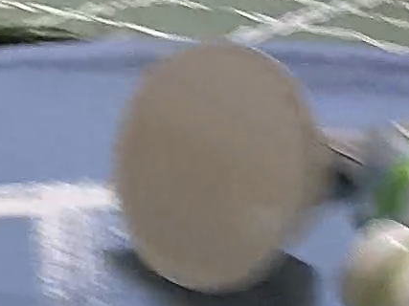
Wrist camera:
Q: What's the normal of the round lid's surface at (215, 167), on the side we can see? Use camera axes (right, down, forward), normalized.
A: (-0.51, -0.09, -0.86)
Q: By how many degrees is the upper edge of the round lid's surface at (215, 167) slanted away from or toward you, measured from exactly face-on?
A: Away by 4 deg.
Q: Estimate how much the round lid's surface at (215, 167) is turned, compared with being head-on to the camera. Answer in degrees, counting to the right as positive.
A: -30
